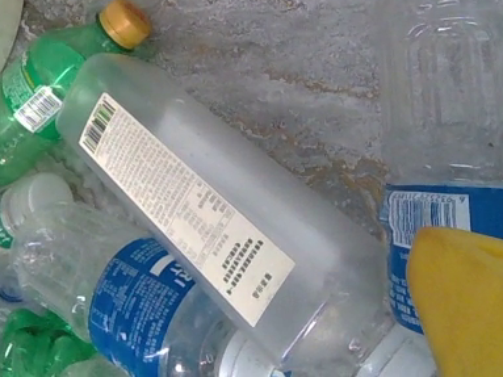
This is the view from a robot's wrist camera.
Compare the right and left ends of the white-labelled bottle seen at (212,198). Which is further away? The left end.
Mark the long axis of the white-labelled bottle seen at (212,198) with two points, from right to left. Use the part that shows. (371,350) and (79,70)
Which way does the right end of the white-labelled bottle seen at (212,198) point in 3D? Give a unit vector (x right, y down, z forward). (0.71, 0.62, -0.33)
